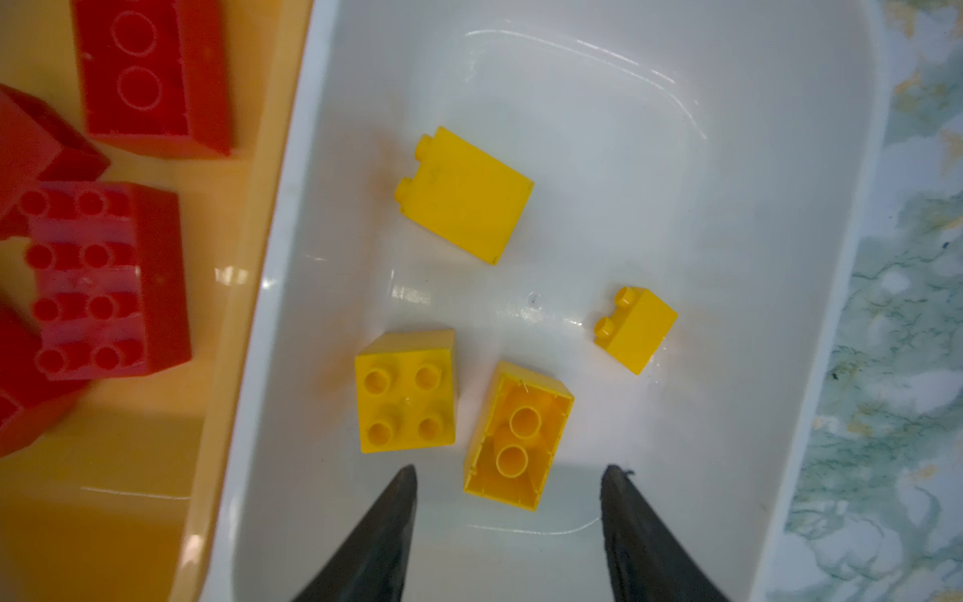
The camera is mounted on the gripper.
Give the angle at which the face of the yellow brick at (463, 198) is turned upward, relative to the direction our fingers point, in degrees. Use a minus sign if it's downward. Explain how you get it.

Normal (right, down, forward): x=0.05, y=0.10, z=-0.99
Fingers: x=0.06, y=-0.47, z=0.88
Result: 22

